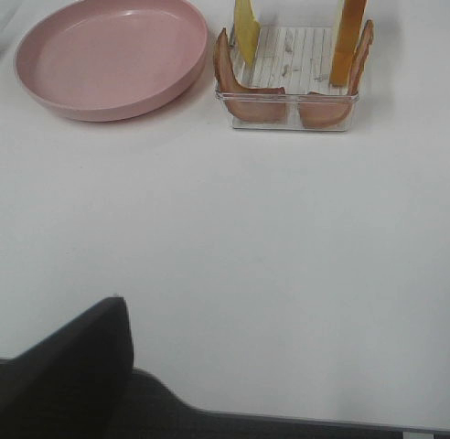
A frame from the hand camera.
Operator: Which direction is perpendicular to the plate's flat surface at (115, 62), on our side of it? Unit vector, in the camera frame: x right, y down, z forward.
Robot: (-0.14, -0.54, -0.83)
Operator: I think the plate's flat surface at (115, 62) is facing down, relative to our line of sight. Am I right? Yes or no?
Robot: no
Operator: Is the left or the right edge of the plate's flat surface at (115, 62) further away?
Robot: left
